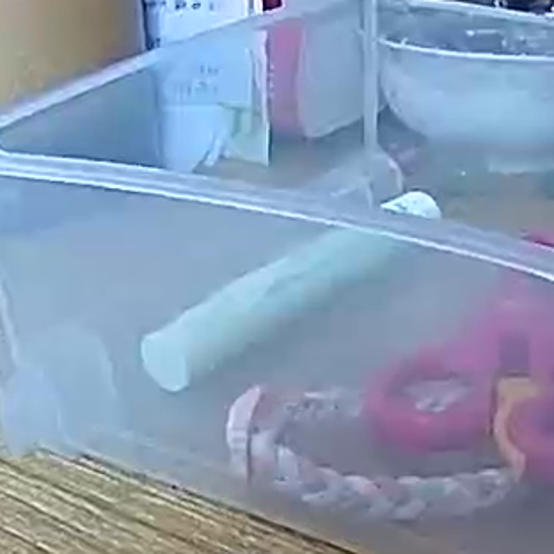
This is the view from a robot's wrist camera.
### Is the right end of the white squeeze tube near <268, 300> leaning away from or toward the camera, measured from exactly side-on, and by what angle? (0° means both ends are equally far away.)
toward by 48 deg

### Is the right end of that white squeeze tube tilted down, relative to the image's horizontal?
no

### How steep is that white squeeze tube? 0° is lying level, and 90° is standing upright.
37 deg

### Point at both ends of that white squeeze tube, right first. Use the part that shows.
<392, 230> and <145, 374>

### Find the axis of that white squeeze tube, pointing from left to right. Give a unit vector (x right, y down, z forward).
x=0.59, y=-0.36, z=-0.72

